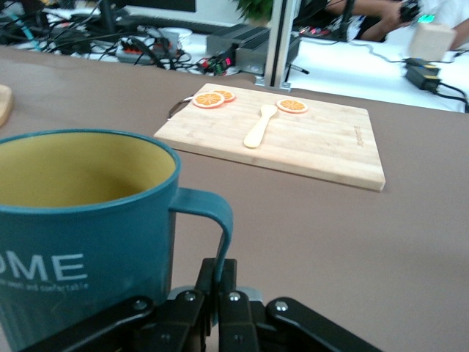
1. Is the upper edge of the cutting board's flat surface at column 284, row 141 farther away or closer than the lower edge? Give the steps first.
Normal (right, down, forward): x=0.06, y=-0.78, z=-0.62
Result: Farther away.
